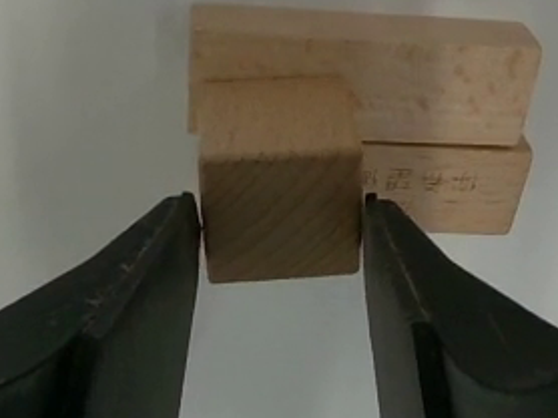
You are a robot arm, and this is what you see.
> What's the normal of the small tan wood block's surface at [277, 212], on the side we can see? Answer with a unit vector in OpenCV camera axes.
x=0.02, y=0.59, z=-0.81
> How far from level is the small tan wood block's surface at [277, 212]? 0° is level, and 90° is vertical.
3 degrees
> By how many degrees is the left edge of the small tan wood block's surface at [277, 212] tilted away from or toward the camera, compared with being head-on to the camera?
1 degree toward the camera
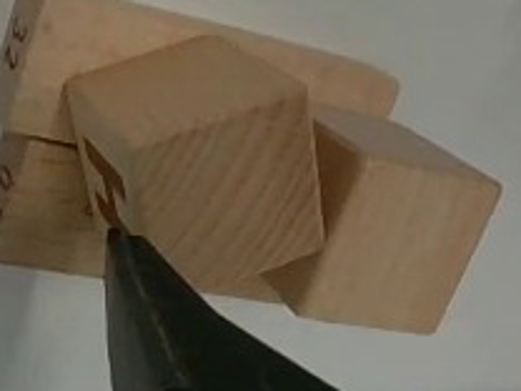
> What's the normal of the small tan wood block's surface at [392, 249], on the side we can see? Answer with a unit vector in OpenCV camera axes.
x=0.47, y=0.40, z=-0.79
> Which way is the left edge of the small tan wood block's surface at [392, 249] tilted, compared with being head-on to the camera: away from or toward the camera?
toward the camera
